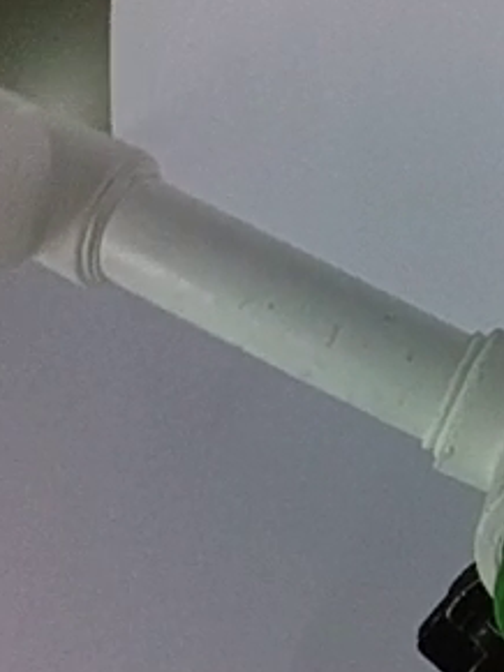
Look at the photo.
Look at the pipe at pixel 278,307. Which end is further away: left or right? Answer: left
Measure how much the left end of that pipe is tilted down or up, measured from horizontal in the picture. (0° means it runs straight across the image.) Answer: up by 27 degrees
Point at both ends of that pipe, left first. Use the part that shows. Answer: 107,217 and 450,395
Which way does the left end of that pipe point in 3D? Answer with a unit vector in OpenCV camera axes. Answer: [-0.86, -0.44, 0.26]
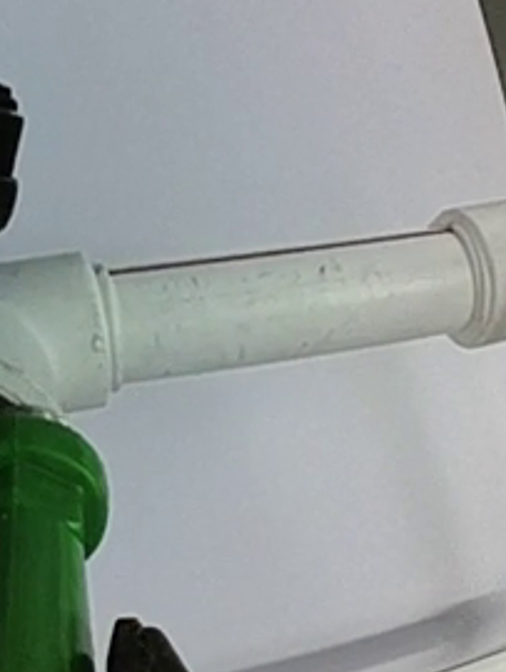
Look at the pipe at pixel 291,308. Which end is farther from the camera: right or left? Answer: right
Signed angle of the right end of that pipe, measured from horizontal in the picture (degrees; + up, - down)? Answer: 9
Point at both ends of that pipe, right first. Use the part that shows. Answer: 472,279 and 108,334
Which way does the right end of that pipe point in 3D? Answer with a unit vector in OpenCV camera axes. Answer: [0.91, -0.13, 0.39]
